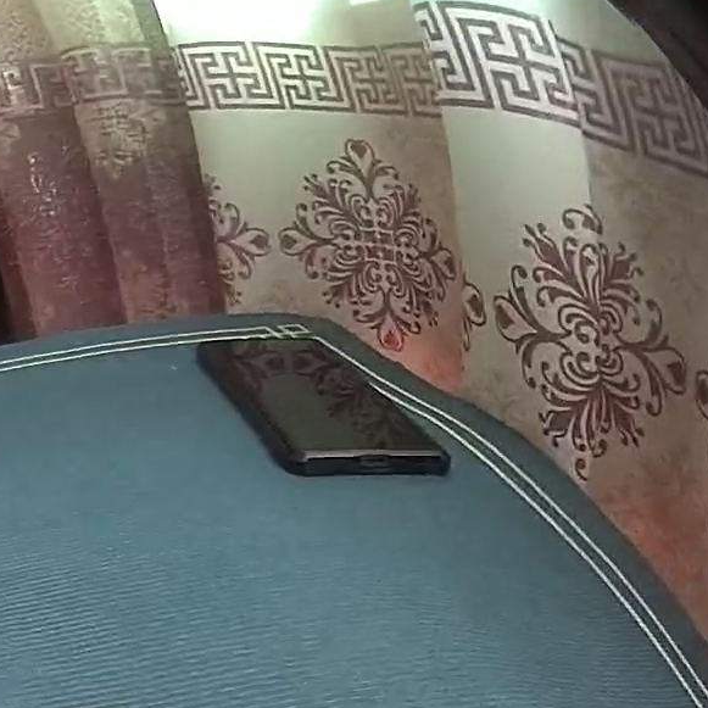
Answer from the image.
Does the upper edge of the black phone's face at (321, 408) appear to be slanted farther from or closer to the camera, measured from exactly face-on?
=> Farther from the camera
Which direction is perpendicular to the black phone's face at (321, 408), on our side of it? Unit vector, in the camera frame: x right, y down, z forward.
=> (0.05, -0.96, -0.27)
